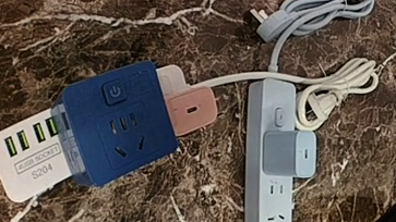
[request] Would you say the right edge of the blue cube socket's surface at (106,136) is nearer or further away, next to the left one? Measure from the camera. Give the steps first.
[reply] Normal (right, down, forward): x=0.47, y=-0.12, z=-0.87
Result: Further away.
